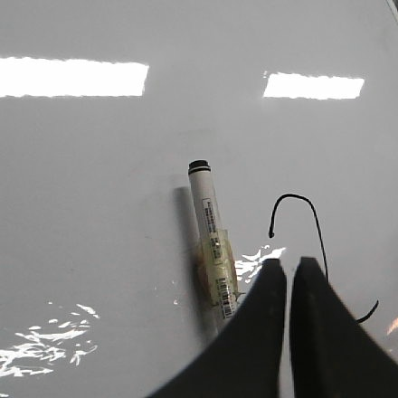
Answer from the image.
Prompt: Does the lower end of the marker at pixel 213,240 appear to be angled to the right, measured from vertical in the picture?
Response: Yes

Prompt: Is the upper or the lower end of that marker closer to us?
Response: The lower end

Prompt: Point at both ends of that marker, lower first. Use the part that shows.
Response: 231,324 and 195,160

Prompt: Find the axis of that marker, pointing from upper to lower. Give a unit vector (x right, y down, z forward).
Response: x=0.21, y=0.94, z=-0.27

